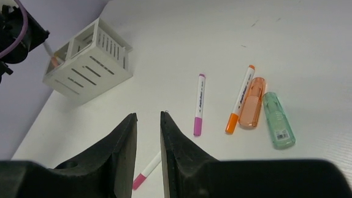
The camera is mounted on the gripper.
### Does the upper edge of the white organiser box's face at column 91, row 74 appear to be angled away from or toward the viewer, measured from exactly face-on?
Toward.

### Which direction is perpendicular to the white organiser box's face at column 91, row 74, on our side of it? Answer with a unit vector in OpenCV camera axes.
(0.15, 0.79, -0.60)

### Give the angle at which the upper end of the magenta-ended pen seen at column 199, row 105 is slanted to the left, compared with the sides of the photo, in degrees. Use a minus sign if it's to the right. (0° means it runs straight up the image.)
-5

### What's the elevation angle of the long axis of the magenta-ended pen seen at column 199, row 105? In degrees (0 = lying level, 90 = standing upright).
2 degrees.

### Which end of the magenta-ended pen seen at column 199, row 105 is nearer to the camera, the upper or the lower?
Lower.

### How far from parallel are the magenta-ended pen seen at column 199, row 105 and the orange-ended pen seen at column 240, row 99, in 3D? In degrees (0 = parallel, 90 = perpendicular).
19 degrees.

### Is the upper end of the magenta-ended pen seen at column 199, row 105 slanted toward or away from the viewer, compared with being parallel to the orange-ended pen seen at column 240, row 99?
Away.

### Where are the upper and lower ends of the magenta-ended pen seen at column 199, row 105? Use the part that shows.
column 202, row 74 and column 197, row 136

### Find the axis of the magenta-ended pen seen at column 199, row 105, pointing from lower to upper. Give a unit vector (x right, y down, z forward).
(0.13, -0.85, 0.51)

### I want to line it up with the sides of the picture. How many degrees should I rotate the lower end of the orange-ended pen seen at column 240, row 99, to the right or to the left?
Turn it 20 degrees right.

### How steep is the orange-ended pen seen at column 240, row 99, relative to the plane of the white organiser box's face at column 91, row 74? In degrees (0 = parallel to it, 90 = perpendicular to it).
54 degrees.

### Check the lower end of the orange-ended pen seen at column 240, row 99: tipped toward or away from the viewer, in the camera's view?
Toward.

